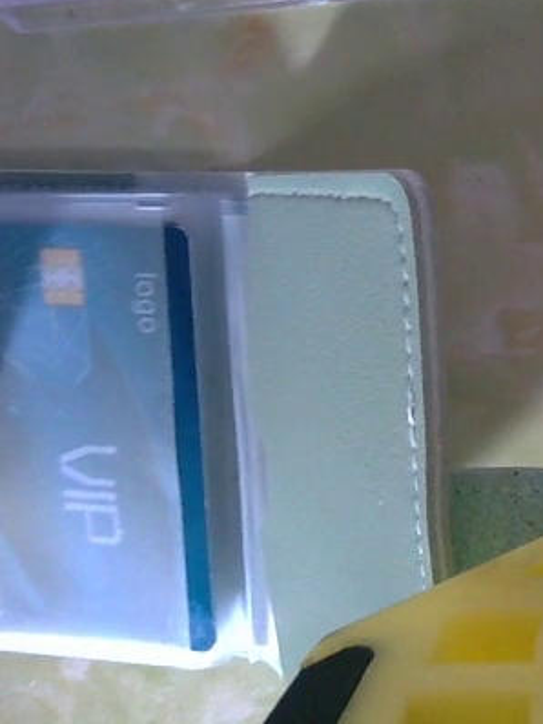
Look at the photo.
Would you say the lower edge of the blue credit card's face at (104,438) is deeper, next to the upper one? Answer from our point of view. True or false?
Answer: True
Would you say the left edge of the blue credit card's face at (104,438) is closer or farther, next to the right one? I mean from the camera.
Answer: Farther
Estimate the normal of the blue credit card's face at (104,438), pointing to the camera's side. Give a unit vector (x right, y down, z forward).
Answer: (-0.50, 0.22, -0.84)
